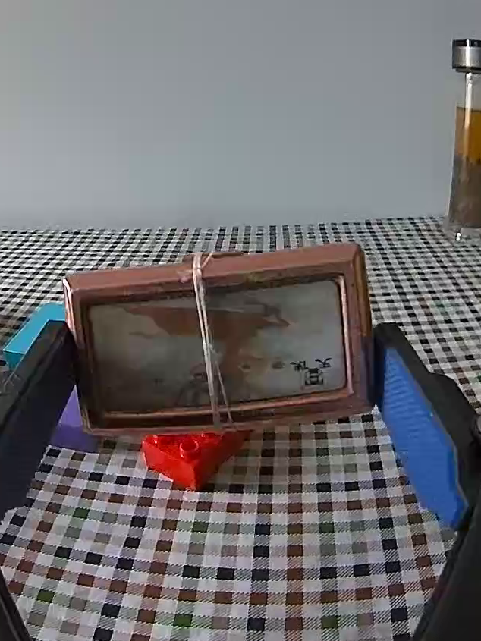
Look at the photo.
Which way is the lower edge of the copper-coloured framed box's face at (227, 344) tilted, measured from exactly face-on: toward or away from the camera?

away

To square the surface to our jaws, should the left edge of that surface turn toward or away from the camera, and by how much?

turn it 5 degrees toward the camera

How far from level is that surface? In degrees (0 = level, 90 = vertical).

68 degrees

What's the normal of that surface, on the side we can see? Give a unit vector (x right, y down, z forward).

[-0.03, 0.17, -0.98]

